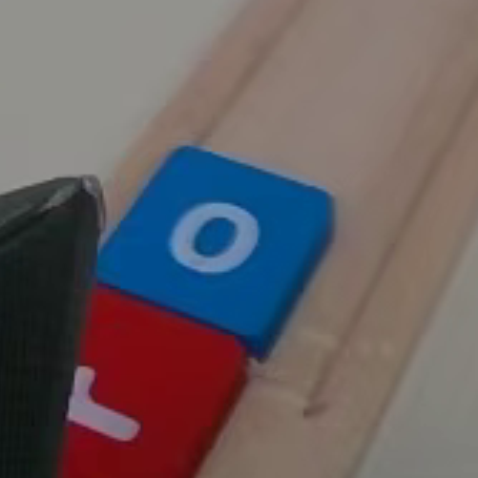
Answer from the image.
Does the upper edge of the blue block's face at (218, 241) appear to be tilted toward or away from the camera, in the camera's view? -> Away
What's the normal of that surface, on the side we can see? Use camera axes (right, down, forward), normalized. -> [-0.07, -0.60, -0.80]
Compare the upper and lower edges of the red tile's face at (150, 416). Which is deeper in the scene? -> Upper
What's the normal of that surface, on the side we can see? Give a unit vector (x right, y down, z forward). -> [-0.07, -0.56, -0.83]
